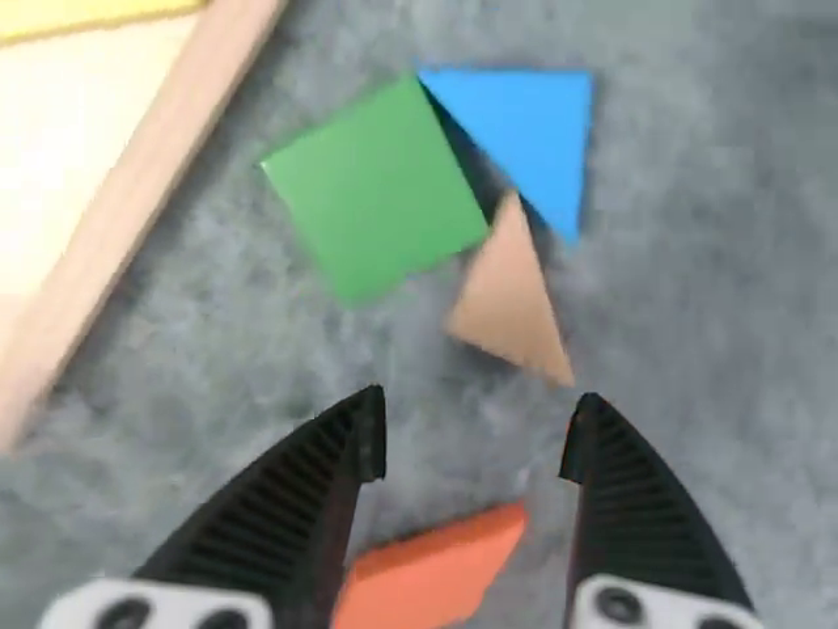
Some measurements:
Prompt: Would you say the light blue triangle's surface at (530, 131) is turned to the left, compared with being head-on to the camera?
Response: No

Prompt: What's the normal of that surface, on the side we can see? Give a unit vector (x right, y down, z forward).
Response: (0.08, 0.37, -0.93)

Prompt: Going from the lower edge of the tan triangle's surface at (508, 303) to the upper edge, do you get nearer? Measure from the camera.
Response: Yes

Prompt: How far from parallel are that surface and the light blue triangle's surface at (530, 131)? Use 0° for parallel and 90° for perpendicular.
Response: 3°

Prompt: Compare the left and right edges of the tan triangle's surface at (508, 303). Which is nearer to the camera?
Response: Left

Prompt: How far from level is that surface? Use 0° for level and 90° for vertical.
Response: 2°

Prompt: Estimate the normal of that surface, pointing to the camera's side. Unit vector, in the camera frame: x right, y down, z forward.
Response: (0.13, 0.34, -0.93)

